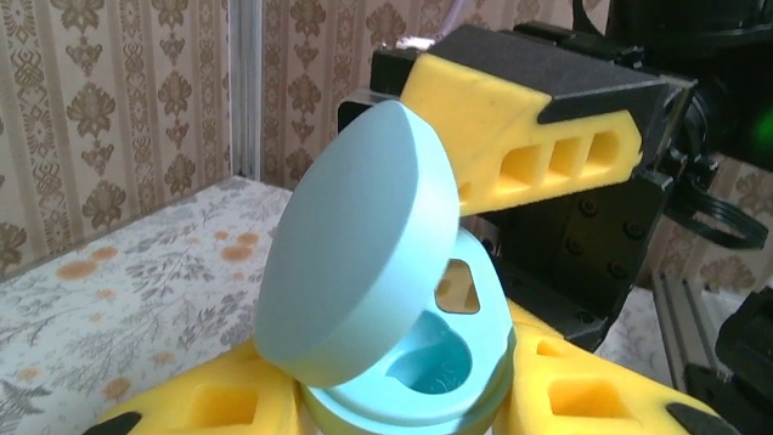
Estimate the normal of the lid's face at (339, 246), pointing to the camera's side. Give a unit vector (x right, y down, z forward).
x=-0.73, y=-0.47, z=-0.50

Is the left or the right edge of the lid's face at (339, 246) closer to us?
right

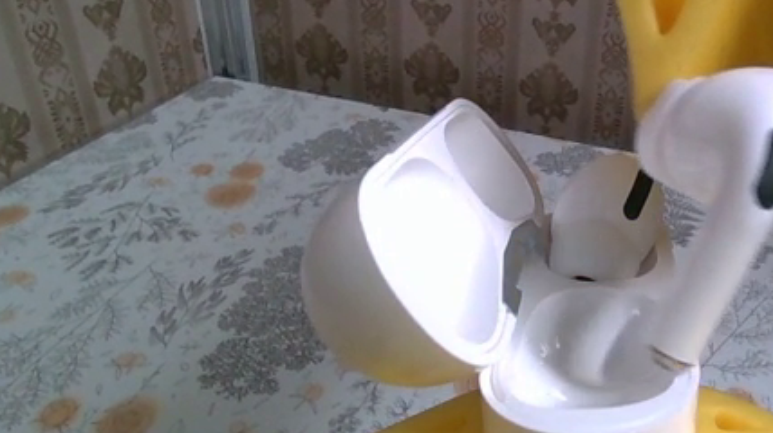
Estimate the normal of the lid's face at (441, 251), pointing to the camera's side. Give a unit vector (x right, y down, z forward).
x=0.71, y=-0.53, z=-0.45

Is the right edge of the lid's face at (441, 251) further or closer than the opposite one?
further

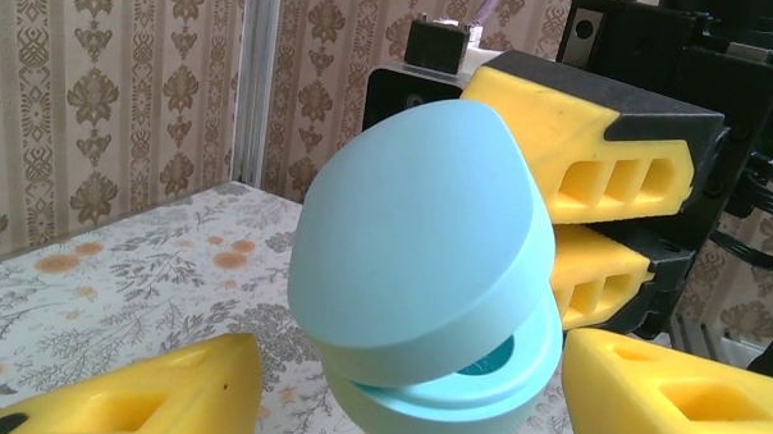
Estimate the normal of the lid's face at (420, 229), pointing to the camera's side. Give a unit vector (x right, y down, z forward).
x=-0.43, y=-0.52, z=-0.74

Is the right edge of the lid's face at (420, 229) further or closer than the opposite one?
closer

